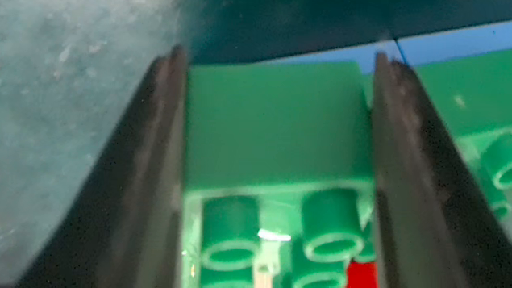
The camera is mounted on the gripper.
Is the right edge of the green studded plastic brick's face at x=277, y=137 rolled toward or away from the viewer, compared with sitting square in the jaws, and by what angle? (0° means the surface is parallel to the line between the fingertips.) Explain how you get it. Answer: Normal (right, down, forward): x=0.08, y=-0.41, z=-0.91
Line between the fingertips: x=1.00, y=0.01, z=-0.05
Result: 7 degrees away
